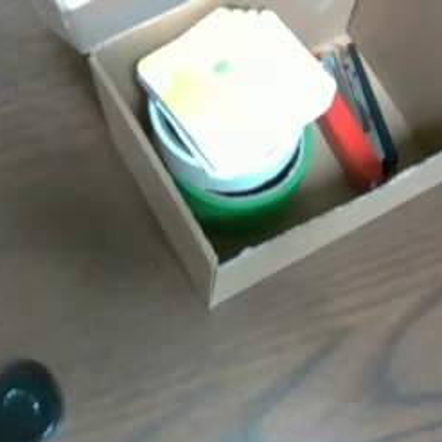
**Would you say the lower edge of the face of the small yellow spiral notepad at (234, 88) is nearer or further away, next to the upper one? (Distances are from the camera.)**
Nearer.

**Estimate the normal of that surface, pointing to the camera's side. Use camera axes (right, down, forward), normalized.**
x=-0.03, y=-0.39, z=-0.92

